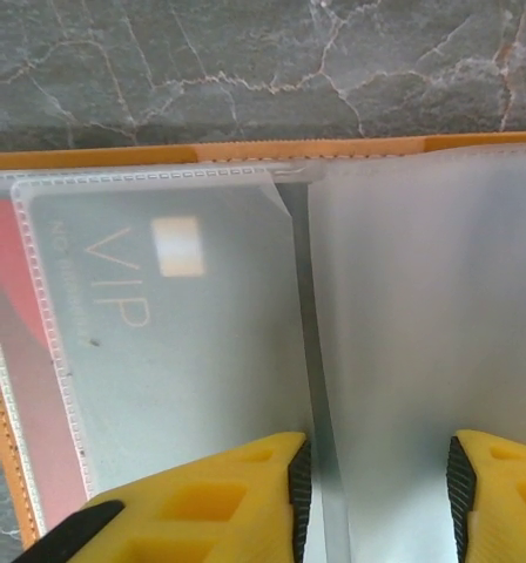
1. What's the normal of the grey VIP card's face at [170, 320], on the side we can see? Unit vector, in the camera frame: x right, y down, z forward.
x=-0.35, y=0.27, z=-0.90
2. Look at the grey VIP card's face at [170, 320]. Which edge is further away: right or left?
Left
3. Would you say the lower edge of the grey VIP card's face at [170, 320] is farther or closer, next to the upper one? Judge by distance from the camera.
Farther
